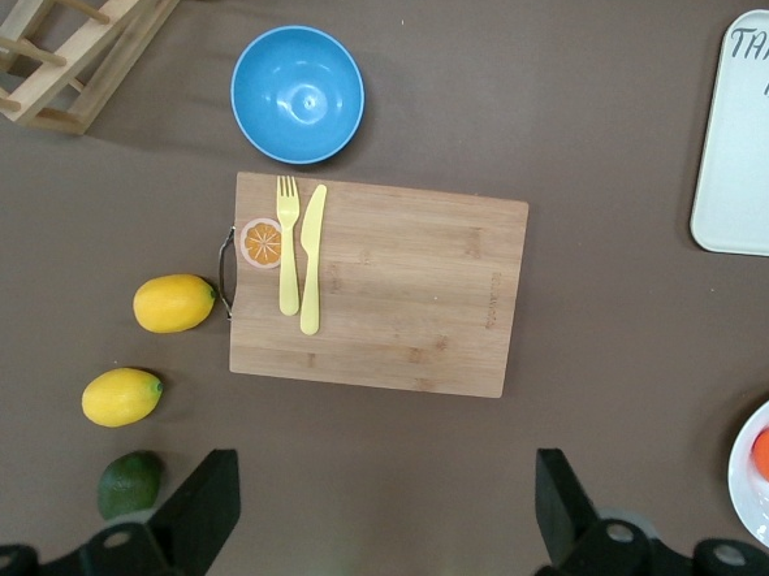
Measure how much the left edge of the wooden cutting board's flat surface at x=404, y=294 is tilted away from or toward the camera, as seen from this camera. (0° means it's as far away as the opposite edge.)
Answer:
1 deg away from the camera
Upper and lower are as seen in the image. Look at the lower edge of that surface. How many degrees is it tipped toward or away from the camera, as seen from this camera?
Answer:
13 deg away from the camera
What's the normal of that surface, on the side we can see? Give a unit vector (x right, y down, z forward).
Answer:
x=-0.05, y=0.22, z=-0.98
